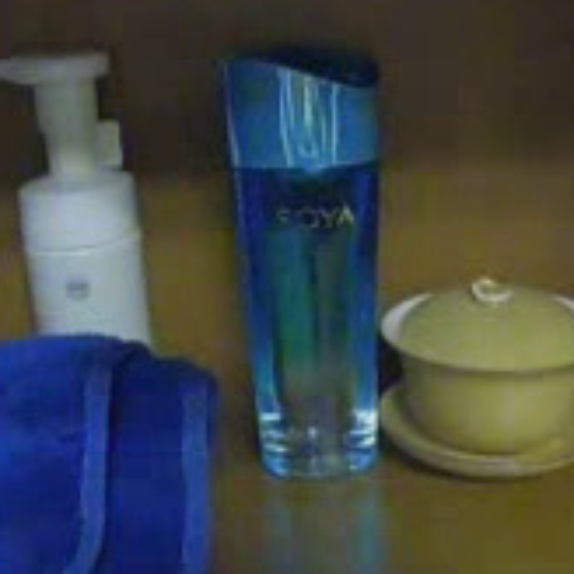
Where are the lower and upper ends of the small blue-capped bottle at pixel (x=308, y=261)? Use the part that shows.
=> (x=319, y=475) and (x=299, y=48)
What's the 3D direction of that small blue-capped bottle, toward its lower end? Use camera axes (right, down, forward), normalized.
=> x=0.05, y=0.89, z=0.45
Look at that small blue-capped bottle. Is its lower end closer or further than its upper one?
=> further
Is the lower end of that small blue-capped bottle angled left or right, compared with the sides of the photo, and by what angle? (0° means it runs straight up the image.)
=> right by 3 degrees
